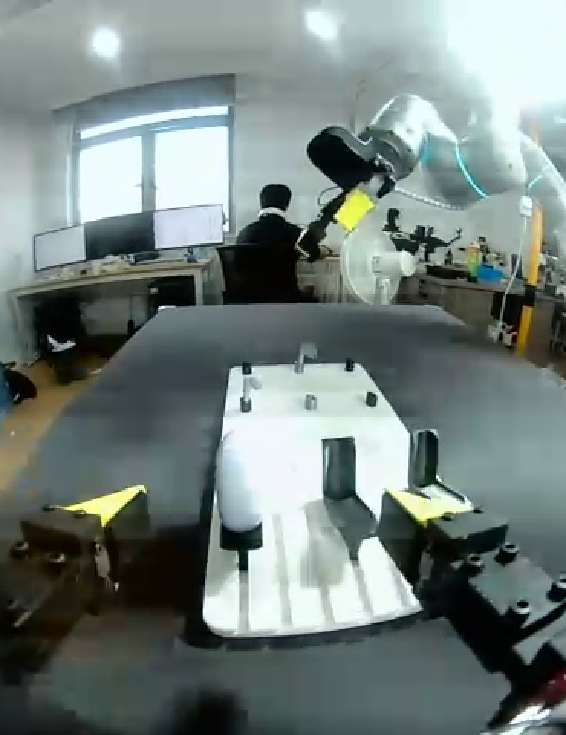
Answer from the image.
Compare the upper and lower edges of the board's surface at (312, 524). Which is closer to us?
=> The lower edge
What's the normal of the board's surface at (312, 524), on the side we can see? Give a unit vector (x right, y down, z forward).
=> (0.01, -0.92, -0.40)
